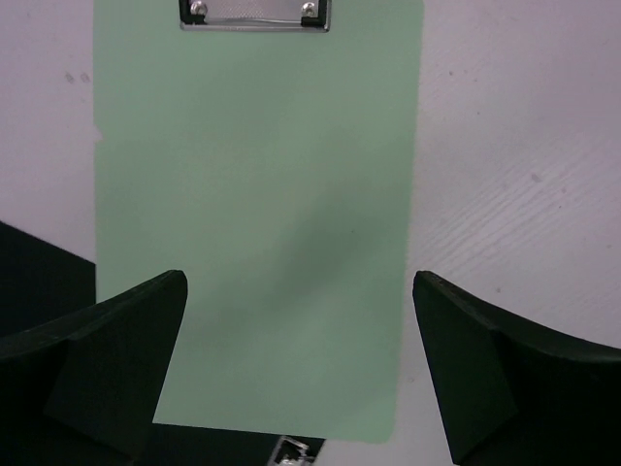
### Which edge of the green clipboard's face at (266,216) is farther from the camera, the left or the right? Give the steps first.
Normal (right, down, forward): (-0.08, 0.09, -0.99)
Result: the left edge

